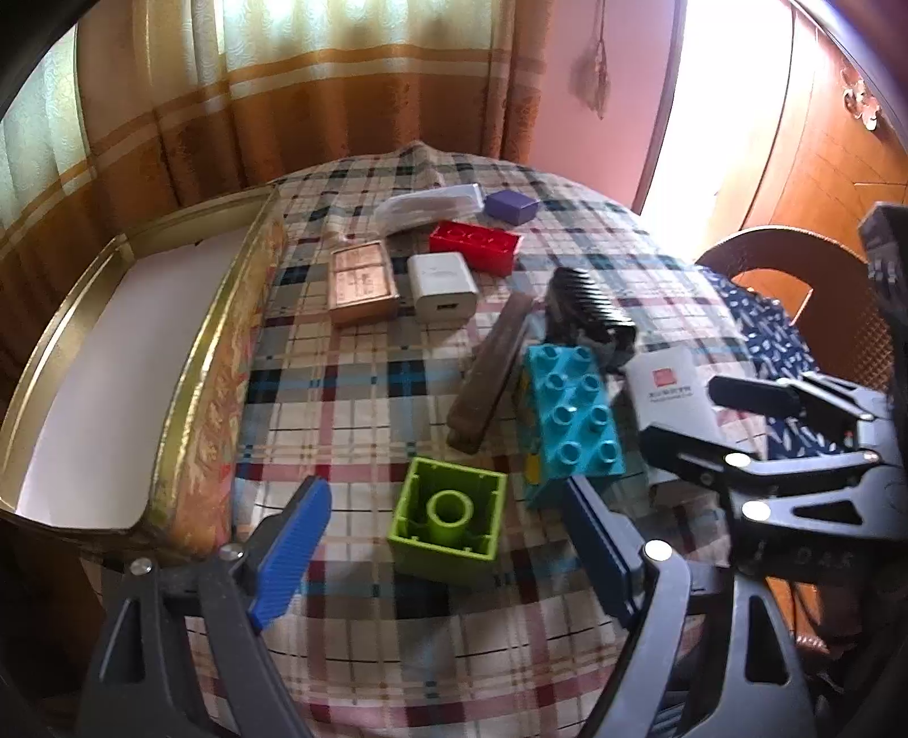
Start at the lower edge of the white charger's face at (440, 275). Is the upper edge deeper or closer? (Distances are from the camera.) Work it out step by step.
Normal (right, down, forward): [0.06, -0.64, -0.77]
Result: Deeper.
